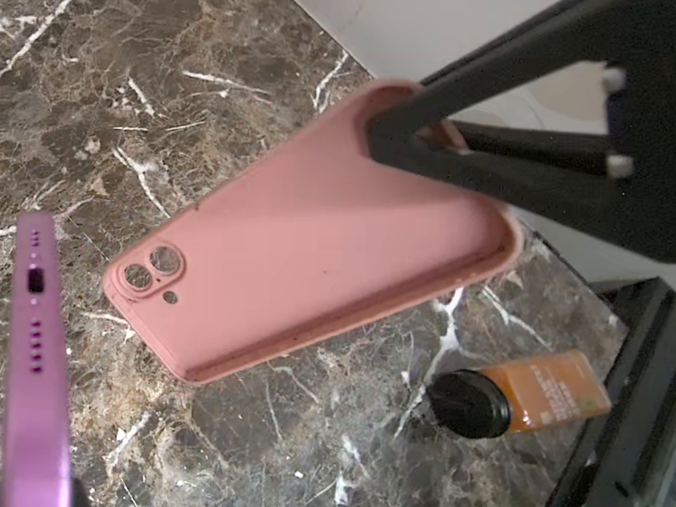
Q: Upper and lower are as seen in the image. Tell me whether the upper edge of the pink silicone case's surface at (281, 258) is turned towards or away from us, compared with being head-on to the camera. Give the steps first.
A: Normal (right, down, forward): x=0.00, y=0.50, z=-0.86
Result: Towards
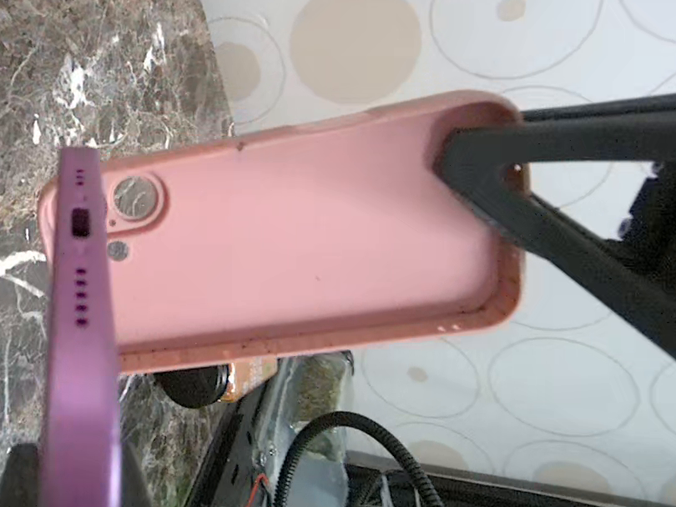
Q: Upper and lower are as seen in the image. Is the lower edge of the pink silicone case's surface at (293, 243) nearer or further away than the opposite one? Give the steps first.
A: Normal (right, down, forward): x=0.34, y=0.49, z=-0.81
Result: Further away
